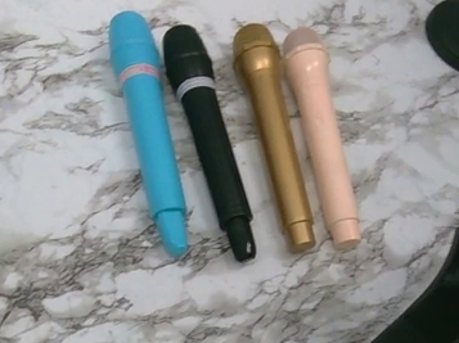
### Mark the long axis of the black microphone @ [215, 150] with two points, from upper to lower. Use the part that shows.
[176, 26] and [249, 259]

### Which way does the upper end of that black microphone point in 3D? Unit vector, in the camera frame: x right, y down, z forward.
x=-0.28, y=-0.86, z=0.43

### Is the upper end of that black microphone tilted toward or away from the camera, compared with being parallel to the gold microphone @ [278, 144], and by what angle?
toward by 2°

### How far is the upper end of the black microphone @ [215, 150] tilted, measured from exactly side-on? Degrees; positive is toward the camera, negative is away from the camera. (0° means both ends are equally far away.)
-29

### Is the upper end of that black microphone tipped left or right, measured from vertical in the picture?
left

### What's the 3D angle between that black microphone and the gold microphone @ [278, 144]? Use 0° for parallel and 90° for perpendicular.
6°

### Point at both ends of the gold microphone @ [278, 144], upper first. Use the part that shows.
[250, 24] and [303, 251]

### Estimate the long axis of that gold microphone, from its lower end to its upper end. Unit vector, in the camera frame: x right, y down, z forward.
x=-0.18, y=-0.87, z=0.46

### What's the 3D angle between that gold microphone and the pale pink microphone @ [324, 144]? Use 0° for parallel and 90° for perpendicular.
1°

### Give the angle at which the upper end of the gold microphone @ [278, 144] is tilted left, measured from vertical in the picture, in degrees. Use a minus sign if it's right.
13

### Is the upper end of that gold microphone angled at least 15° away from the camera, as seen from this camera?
yes

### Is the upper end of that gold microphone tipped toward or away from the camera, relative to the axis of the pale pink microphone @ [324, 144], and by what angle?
0°

